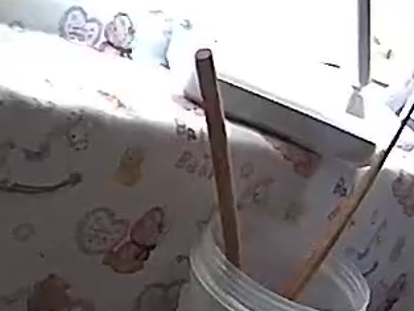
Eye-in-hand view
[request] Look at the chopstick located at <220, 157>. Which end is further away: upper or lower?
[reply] The lower end.
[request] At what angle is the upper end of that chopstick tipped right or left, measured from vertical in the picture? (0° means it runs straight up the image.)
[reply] Left by 8°.
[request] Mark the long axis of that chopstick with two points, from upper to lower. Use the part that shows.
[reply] <202, 48> and <233, 267>
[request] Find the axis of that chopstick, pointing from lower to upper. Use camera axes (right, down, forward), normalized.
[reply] [-0.14, -0.72, -0.68]
